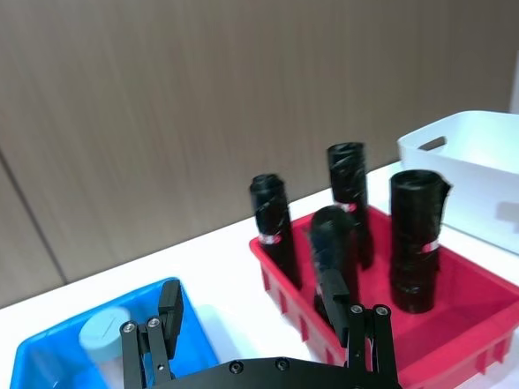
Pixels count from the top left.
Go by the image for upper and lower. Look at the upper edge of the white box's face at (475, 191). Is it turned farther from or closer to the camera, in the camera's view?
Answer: closer to the camera
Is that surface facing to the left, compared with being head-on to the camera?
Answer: yes
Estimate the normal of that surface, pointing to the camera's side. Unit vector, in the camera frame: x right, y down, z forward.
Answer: [-0.84, 0.43, -0.33]
